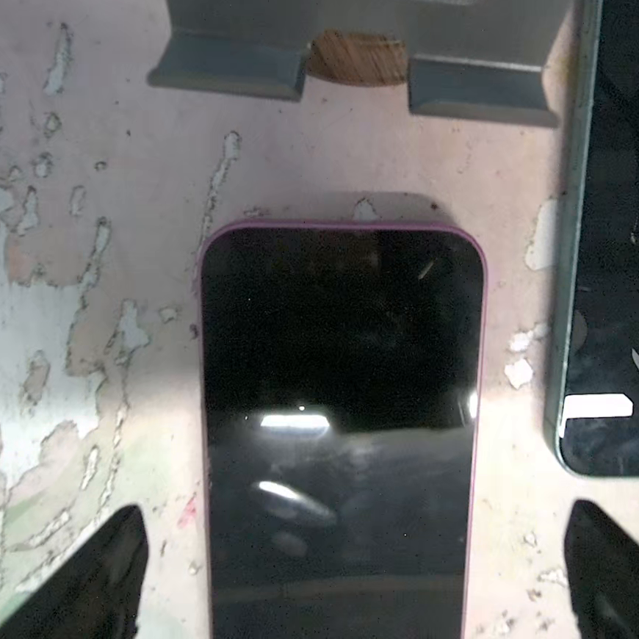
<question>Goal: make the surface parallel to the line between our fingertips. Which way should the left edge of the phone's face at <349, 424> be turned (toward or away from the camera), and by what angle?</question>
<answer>turn it 5 deg away from the camera</answer>
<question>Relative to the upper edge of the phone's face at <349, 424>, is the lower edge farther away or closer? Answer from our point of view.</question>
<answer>farther away</answer>
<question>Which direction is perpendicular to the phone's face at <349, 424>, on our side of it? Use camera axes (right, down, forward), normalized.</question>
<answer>x=0.04, y=0.31, z=-0.95</answer>
